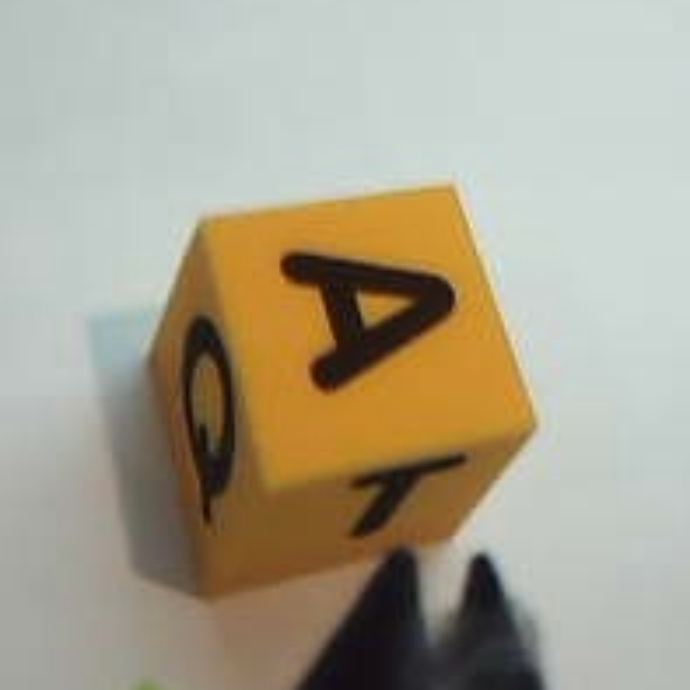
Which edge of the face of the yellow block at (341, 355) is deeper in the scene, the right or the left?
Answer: Right
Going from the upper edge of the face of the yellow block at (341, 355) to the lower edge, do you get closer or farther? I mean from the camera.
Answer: Closer
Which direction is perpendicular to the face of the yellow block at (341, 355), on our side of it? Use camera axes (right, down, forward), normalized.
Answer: x=0.24, y=-0.43, z=-0.87
